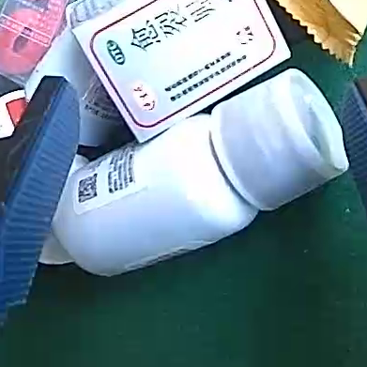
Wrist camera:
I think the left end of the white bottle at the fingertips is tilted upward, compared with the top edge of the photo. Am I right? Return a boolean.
False
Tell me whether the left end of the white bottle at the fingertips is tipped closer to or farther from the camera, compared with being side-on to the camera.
Farther.
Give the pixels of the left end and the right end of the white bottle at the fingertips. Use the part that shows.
56,242 and 332,110
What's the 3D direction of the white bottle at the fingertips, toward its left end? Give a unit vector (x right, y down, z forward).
(-0.85, 0.42, 0.32)
